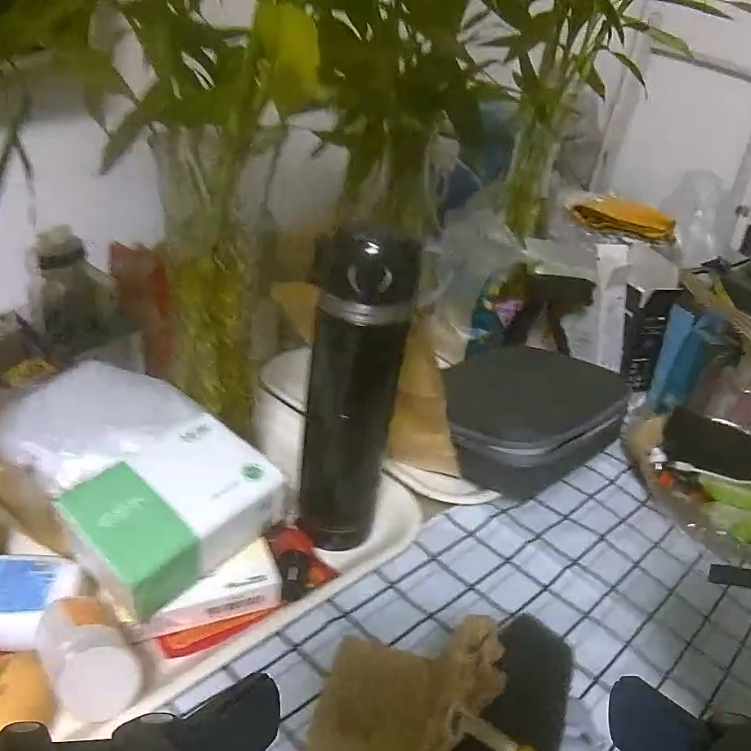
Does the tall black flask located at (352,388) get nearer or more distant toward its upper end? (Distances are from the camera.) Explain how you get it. Ends: upper (375,229); lower (334,550)
Axis, lower to upper (right, down, forward): (0.13, -0.88, -0.45)
Result: Nearer.
